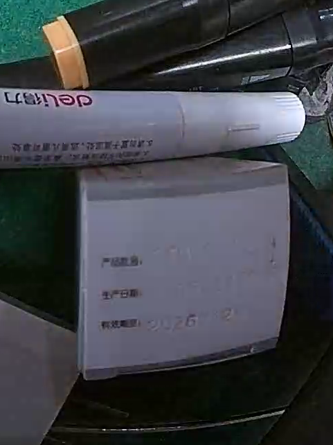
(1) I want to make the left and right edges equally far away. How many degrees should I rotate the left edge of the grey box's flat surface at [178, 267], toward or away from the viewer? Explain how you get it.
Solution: Normal (right, down, forward): x=0.24, y=-0.05, z=-0.97
Result: Turn it 15° away from the viewer.
